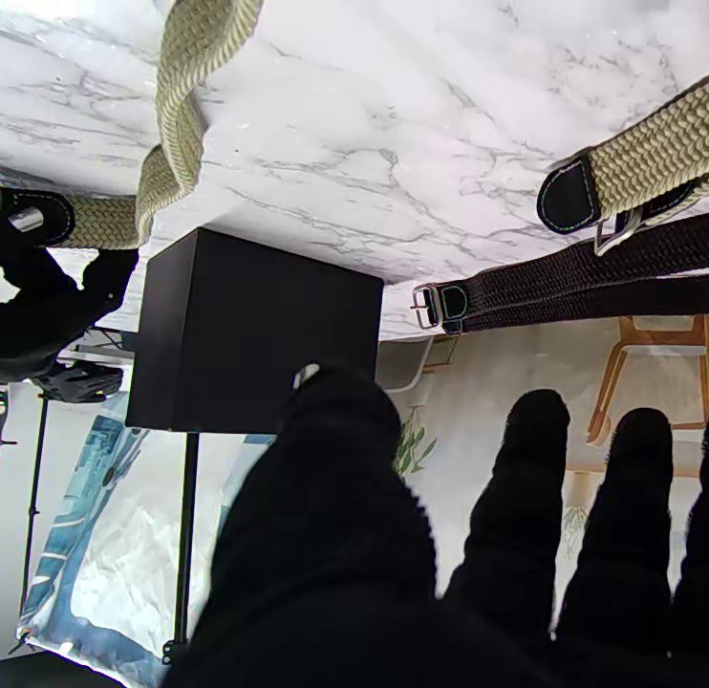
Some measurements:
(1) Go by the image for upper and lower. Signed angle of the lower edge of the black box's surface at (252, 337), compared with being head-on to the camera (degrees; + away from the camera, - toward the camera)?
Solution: -1
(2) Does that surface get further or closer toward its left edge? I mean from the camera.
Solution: Closer
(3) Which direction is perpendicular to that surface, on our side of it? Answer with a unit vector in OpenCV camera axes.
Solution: [0.45, -0.01, -0.89]
